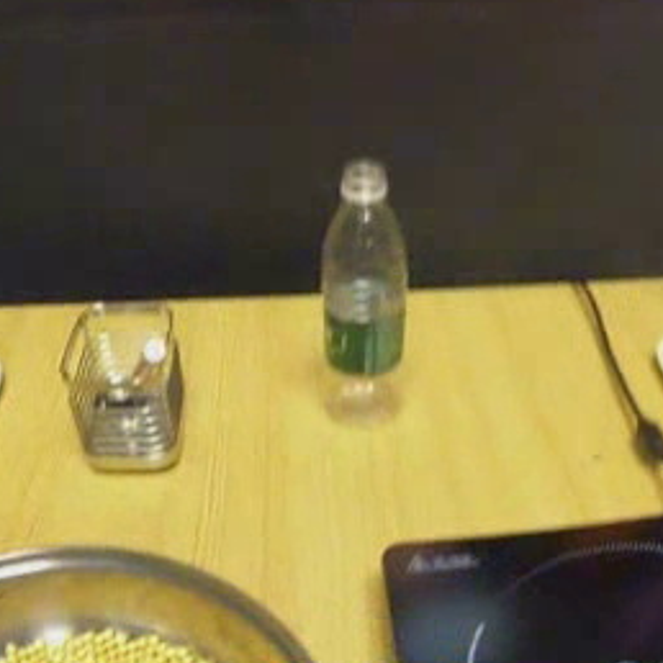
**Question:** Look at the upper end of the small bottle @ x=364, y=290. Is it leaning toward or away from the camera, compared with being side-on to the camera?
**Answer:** Toward

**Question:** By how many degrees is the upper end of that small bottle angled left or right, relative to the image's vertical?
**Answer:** Right by 1°

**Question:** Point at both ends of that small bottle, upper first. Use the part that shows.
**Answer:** x=366, y=160 and x=360, y=420

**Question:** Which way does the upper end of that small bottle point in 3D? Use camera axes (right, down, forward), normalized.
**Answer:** [0.01, -0.90, -0.43]

